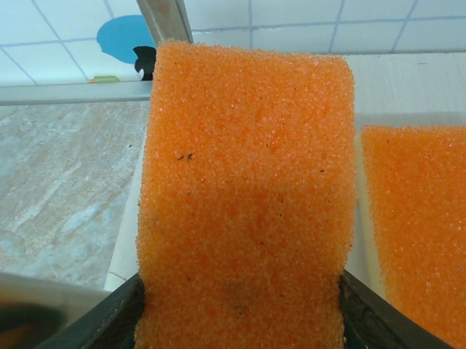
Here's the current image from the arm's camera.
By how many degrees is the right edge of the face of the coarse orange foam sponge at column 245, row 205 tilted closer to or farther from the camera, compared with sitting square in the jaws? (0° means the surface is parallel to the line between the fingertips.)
Farther from the camera by 4°
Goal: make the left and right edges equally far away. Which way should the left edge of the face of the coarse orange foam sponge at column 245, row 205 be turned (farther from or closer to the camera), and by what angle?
Turn it farther from the camera by 5°
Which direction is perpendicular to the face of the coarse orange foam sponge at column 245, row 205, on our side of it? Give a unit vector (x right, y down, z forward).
[0.04, -0.19, -0.98]
